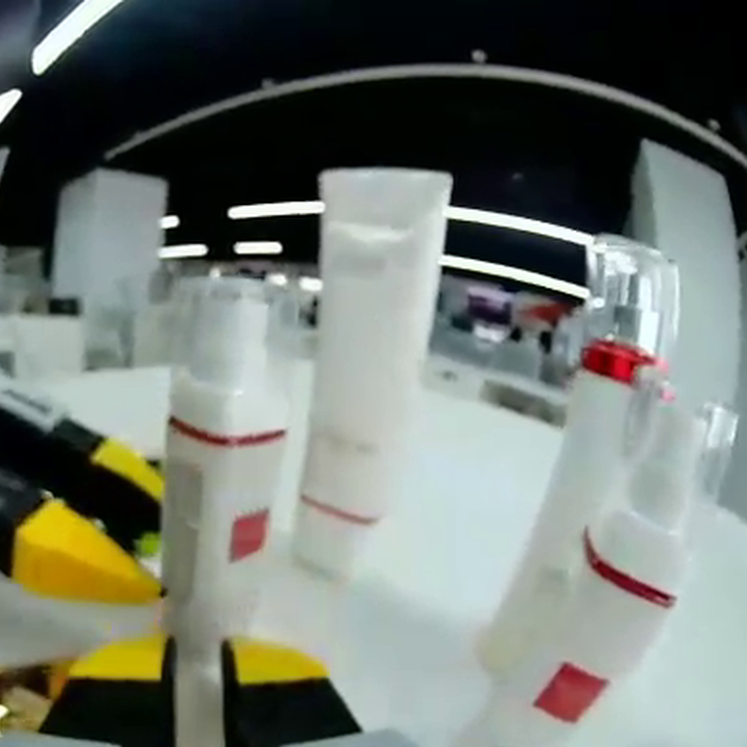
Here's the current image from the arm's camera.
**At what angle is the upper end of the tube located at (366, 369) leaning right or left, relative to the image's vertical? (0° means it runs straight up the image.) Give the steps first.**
Ends: upper (384, 162); lower (320, 574)
Result: 9° right.

